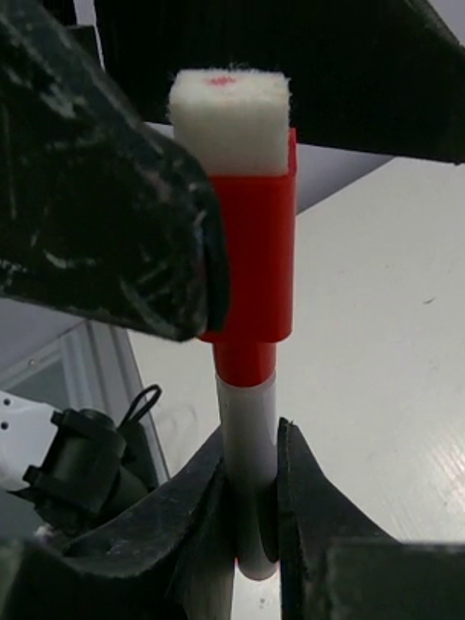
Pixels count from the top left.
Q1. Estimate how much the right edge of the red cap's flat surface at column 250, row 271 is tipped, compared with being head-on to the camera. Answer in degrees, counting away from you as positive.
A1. -9

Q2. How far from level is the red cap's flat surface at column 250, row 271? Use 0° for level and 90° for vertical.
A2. 82 degrees

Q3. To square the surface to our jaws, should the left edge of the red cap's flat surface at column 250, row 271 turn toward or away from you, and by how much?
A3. Turn it 5 degrees toward me

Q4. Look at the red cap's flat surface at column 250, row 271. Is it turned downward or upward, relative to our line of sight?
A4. Downward

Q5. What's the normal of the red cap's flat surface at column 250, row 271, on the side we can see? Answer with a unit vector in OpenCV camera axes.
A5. (-0.15, 0.68, -0.72)

